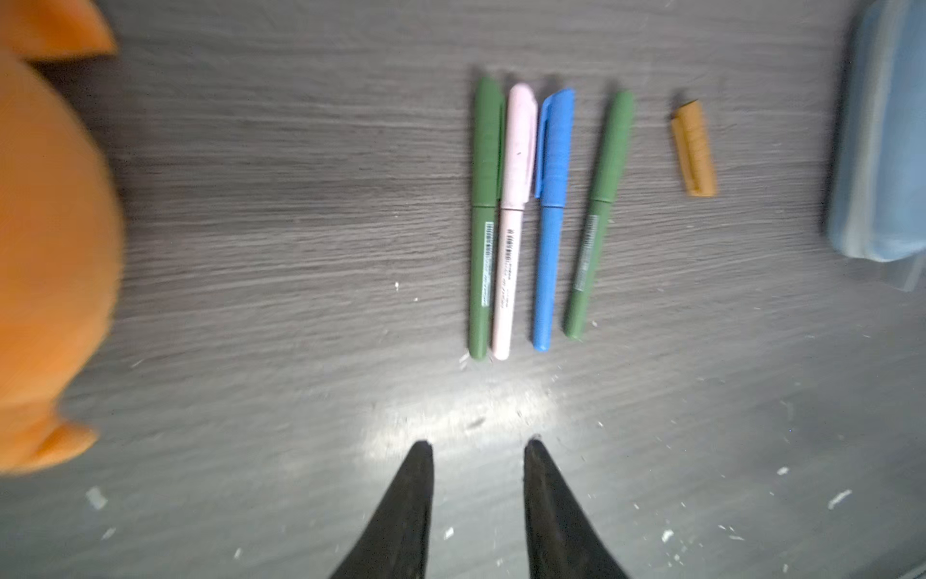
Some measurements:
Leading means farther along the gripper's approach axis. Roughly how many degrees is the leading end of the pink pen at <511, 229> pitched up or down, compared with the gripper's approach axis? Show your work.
Ends: upper <525, 83>; lower <498, 359>
Axis, lower to upper (right, down, forward): [0.08, -0.97, -0.22]
Fingers: [0.02, -0.48, 0.88]
Result: 74 degrees up.
